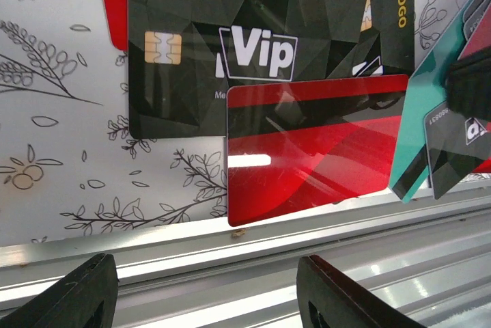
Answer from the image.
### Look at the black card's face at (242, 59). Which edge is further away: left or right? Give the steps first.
Normal (right, down, forward): [0.48, 0.30, -0.82]
Result: The right edge

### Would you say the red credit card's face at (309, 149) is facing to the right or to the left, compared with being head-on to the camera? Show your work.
Normal (right, down, forward): [0.48, 0.30, -0.82]
Result: To the right

